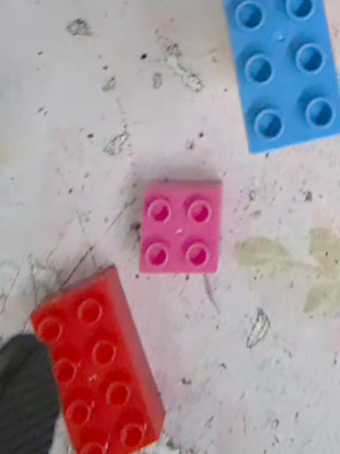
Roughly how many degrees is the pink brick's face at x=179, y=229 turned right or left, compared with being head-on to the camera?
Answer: 5 deg left
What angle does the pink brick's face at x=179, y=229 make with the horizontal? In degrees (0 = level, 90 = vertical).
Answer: 2 deg
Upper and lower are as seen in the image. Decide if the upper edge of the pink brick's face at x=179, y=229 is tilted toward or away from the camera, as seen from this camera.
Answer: Toward
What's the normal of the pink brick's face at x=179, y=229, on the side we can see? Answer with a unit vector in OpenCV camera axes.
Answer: x=-0.10, y=0.21, z=-0.97
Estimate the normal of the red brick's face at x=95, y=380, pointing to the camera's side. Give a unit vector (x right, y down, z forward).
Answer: x=-0.17, y=0.24, z=-0.95
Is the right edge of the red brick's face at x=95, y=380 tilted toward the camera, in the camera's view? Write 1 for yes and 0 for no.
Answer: 1
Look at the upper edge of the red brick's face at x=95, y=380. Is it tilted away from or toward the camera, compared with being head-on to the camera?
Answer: Toward
